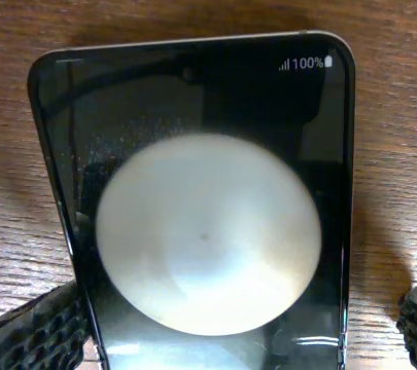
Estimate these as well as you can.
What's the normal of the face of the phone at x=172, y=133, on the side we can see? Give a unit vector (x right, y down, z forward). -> (-0.15, 0.15, -0.98)
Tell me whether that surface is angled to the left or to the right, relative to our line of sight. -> Left.
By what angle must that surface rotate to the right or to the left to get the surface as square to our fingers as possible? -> Turn it 1 degree right.
